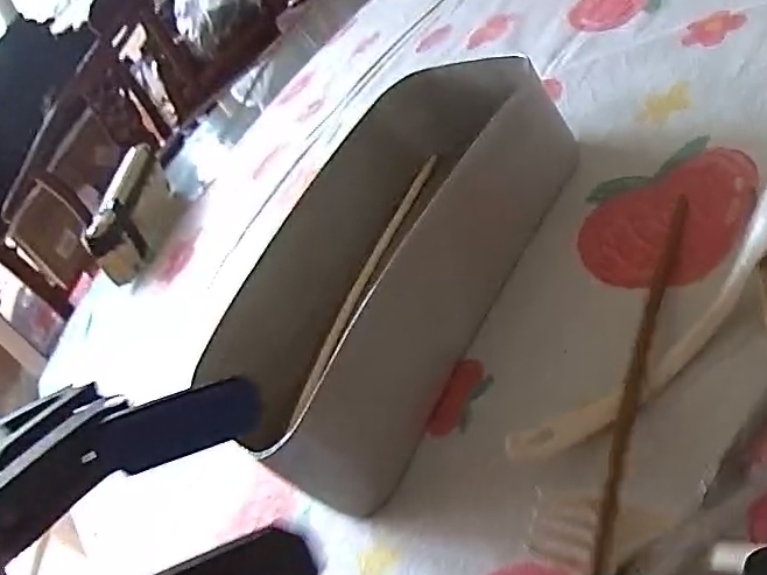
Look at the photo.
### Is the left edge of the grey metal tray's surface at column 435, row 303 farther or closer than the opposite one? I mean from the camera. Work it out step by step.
Normal (right, down, forward): x=0.57, y=0.11, z=-0.82
Result: closer

